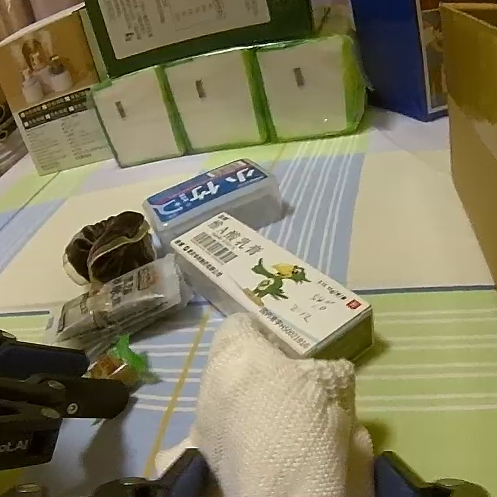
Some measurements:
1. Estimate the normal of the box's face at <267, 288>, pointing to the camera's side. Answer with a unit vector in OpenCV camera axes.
x=-0.23, y=-0.80, z=-0.56
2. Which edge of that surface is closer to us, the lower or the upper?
Lower
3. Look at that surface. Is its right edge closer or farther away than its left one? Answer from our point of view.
Closer
